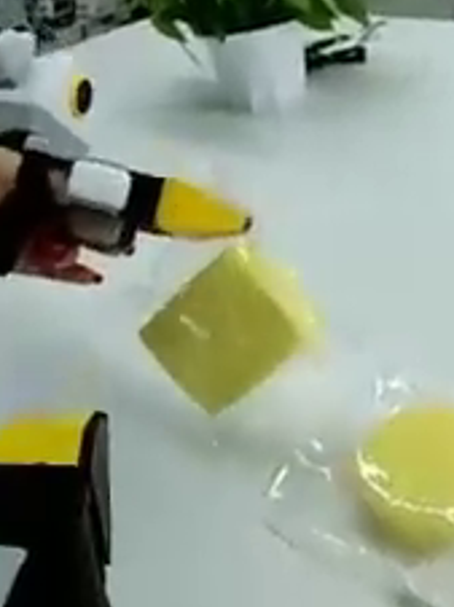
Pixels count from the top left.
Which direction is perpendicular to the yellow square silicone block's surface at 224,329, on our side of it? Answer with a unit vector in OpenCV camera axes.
[-0.36, 0.19, -0.91]
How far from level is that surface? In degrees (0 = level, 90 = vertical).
60 deg
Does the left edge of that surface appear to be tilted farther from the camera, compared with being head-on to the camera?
Yes
